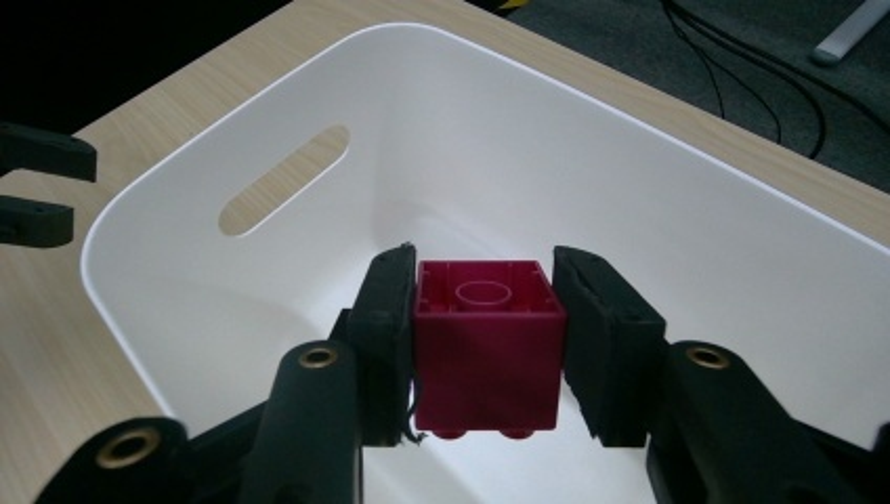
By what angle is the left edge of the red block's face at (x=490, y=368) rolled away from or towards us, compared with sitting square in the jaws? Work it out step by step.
Normal (right, down, forward): [0.03, 0.26, -0.97]
Line between the fingertips: [1.00, 0.01, 0.01]
Result: Towards us by 1°.
